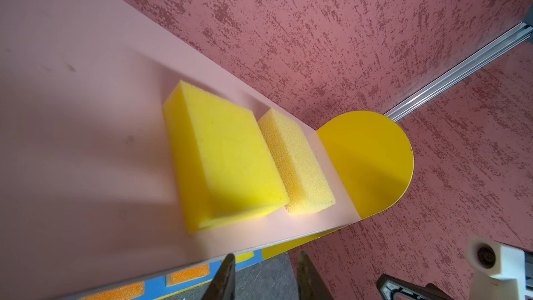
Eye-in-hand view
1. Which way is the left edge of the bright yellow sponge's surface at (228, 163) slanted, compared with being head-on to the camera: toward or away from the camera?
toward
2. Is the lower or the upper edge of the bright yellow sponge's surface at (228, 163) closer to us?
lower
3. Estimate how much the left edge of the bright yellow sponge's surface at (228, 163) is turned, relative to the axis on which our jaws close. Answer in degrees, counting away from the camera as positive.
-45
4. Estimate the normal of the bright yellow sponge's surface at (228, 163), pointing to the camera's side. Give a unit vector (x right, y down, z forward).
(0.71, -0.51, -0.48)
